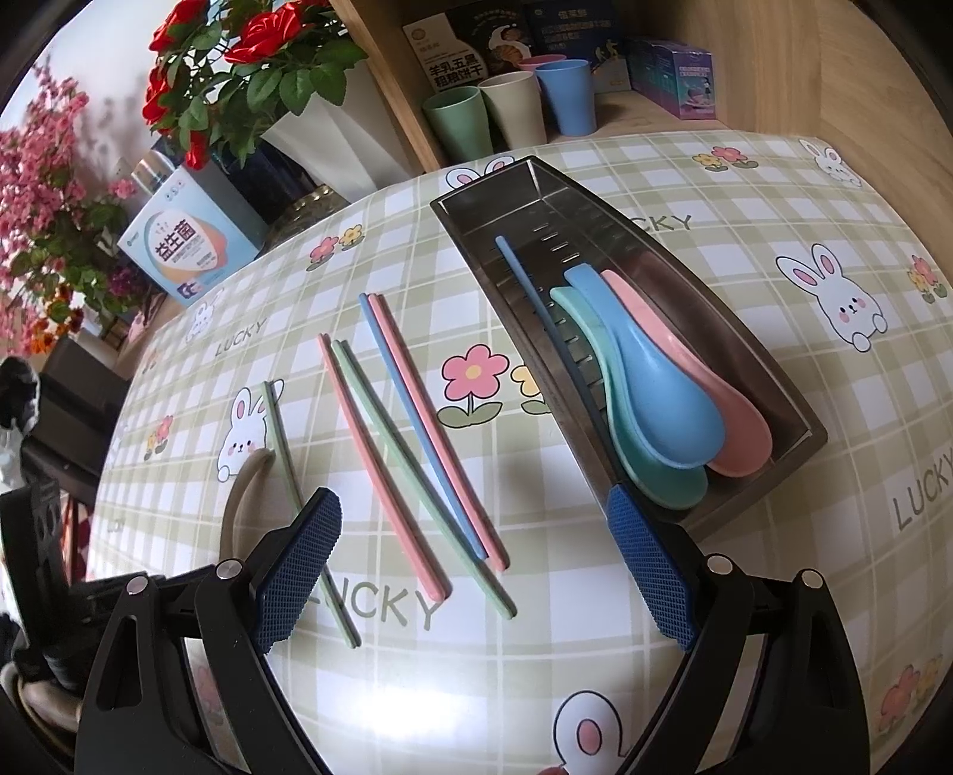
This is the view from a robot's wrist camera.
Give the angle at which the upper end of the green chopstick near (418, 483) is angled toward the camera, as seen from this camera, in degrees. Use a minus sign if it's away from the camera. -35
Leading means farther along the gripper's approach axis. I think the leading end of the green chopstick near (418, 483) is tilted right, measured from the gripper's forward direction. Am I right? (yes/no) No
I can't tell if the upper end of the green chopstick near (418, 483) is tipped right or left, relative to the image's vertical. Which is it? Left
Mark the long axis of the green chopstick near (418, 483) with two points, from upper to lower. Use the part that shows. (335, 340) and (512, 617)
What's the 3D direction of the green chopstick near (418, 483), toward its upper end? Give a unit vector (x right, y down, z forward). [-0.55, -0.61, 0.57]
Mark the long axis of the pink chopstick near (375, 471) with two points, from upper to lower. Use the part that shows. (320, 335) and (442, 601)
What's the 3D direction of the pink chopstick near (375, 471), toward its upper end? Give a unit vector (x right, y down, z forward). [-0.50, -0.65, 0.58]
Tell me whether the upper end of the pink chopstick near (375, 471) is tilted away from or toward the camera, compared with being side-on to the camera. Away from the camera
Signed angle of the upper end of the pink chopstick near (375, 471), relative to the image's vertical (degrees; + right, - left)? -24
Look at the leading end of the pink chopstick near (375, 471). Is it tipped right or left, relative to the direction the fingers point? Left
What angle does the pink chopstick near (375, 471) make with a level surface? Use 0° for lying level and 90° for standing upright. 1°
